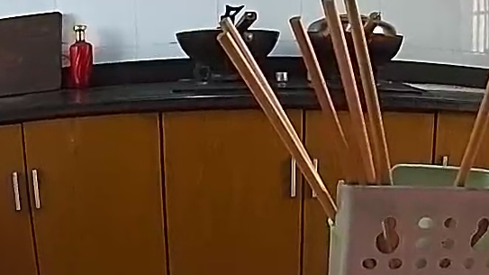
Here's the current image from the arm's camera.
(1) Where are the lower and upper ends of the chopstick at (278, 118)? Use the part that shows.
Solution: (335, 216) and (219, 23)
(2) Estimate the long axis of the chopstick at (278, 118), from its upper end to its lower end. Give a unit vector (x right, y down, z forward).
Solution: [0.50, 0.78, 0.38]
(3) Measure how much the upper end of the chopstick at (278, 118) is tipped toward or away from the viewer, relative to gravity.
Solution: 20 deg toward the viewer
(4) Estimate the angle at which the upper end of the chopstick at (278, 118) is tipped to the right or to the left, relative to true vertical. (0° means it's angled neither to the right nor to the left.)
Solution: 30 deg to the left
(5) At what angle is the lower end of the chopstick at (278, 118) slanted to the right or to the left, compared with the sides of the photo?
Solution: 31 deg to the right
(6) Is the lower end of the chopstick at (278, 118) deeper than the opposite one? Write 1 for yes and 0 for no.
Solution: 1
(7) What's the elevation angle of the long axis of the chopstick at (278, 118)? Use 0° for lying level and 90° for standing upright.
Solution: 56 deg
